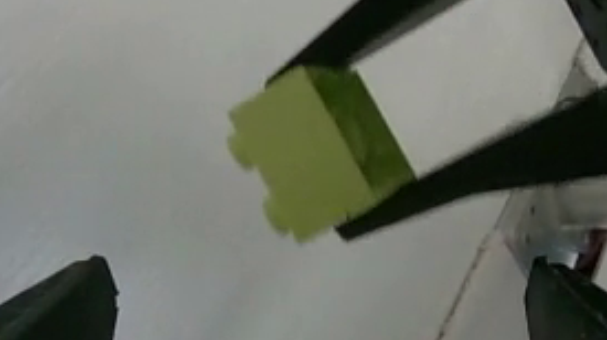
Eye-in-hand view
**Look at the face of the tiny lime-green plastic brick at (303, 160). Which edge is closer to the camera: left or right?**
right

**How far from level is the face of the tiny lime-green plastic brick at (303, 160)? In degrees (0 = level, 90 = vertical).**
67 degrees

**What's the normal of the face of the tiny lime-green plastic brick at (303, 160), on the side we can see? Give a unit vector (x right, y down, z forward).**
(-0.30, 0.14, -0.94)

